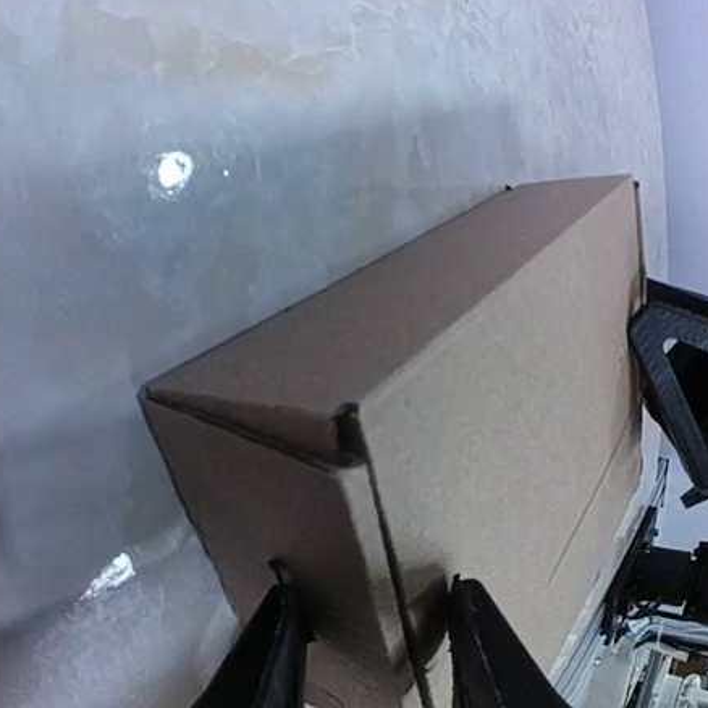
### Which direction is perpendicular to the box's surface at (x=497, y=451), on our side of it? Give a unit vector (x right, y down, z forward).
[0.77, 0.07, -0.63]

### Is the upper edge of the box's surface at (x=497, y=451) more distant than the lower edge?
no

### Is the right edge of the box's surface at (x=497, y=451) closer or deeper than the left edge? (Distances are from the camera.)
deeper

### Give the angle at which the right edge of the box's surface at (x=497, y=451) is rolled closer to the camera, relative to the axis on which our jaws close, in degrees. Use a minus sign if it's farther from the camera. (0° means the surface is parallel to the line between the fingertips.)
-52

